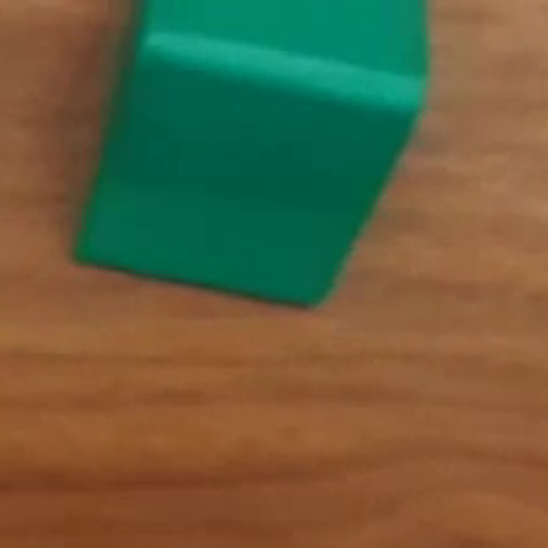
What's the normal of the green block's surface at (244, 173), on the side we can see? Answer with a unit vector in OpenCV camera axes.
(-0.03, 0.72, -0.69)
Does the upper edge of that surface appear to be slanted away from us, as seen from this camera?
no
